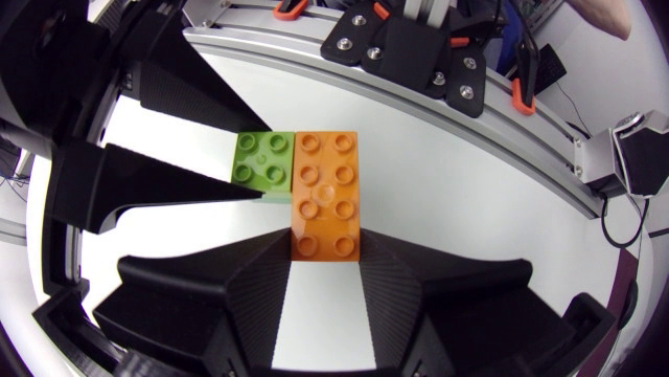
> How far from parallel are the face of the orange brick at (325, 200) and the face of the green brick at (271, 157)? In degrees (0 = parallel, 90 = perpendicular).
0 degrees
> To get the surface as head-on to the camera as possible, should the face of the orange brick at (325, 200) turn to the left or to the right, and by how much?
turn it 2 degrees to the right
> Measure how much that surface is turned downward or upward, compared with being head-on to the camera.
9 degrees upward
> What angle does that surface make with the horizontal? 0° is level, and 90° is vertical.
2 degrees
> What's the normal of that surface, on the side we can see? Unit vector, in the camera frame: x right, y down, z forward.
(0.01, -0.21, -0.98)
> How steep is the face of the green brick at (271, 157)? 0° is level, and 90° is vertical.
2 degrees
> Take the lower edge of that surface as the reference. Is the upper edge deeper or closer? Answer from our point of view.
deeper
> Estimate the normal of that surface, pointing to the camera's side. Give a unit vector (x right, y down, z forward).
(0.00, -0.21, -0.98)
